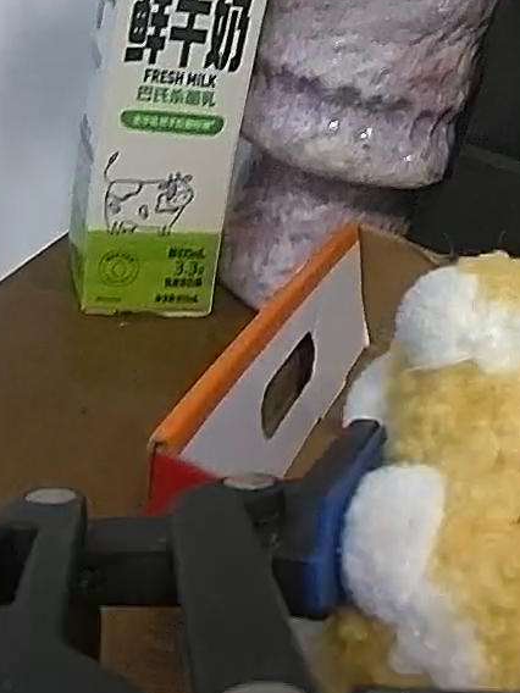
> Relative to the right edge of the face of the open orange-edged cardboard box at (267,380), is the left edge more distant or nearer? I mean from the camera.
nearer
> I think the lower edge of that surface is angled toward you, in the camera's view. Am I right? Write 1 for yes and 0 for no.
0
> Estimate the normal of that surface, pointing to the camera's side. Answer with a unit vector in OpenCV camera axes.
(0.93, 0.09, -0.36)
